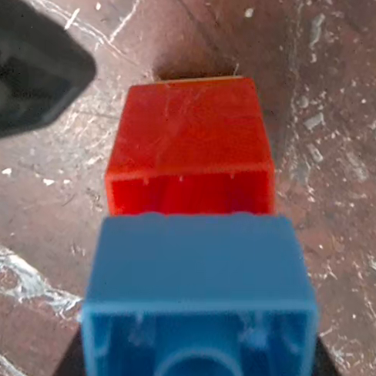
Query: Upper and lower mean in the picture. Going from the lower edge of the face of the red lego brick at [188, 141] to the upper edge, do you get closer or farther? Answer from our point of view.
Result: Farther
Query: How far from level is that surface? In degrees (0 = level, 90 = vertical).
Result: 90 degrees
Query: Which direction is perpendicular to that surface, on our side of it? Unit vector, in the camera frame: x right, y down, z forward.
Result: (-0.06, -0.82, -0.56)
